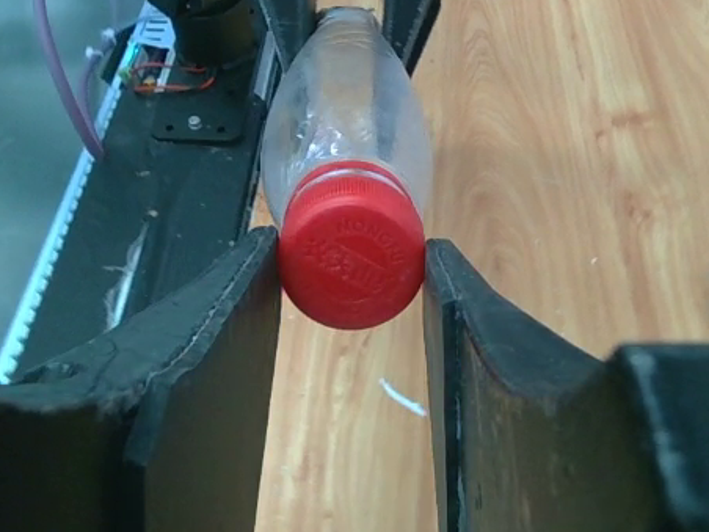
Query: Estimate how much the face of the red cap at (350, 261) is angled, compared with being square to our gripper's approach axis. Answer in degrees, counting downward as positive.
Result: -36
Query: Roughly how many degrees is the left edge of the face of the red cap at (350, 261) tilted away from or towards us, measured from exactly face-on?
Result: away by 2°
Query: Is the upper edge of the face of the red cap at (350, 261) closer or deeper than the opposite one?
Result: closer
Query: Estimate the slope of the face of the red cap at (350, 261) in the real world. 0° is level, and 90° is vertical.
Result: 53°
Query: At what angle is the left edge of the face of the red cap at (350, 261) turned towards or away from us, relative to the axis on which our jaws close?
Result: towards by 1°
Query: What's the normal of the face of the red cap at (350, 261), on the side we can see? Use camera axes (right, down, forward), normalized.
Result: (-0.03, 0.39, -0.92)
